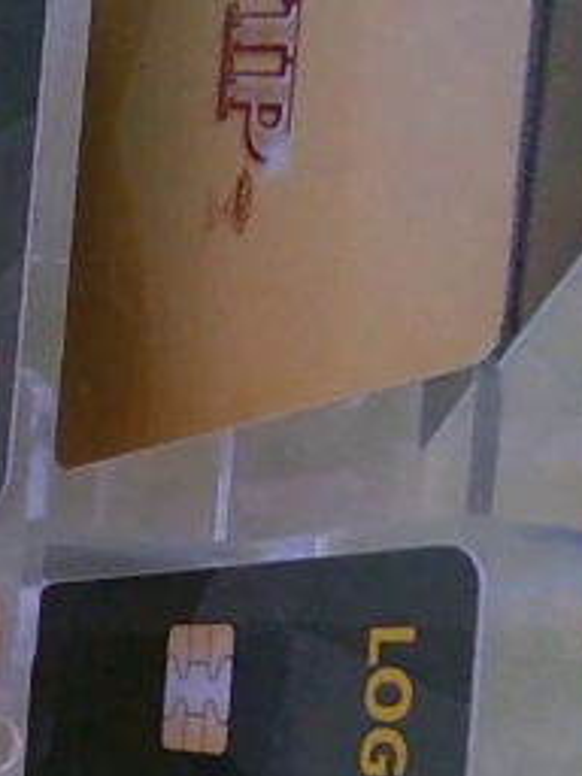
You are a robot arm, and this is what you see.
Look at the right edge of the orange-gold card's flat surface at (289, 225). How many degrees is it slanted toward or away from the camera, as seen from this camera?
49° toward the camera
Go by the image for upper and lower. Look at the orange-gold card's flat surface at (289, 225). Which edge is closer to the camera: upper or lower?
the lower edge
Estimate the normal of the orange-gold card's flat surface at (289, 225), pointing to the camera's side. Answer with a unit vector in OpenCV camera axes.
(-0.72, -0.21, -0.66)
